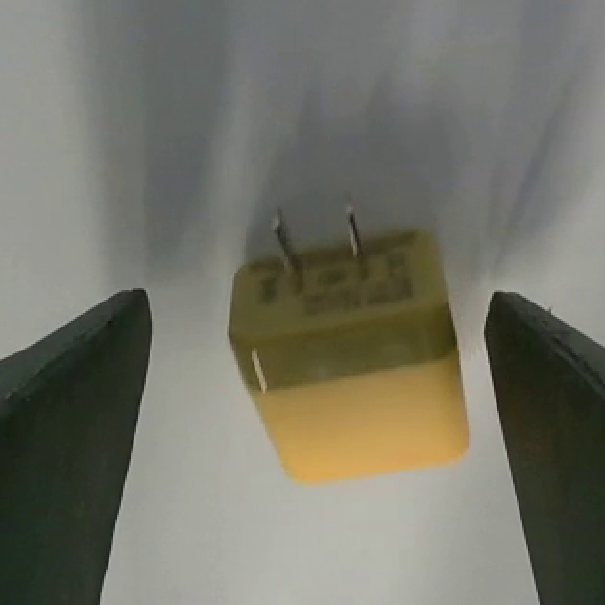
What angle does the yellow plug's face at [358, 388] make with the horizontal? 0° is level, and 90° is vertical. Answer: 10°
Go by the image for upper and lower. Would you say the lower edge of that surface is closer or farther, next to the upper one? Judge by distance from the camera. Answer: farther
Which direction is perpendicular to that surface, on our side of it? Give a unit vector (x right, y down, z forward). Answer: [-0.03, 0.51, -0.86]
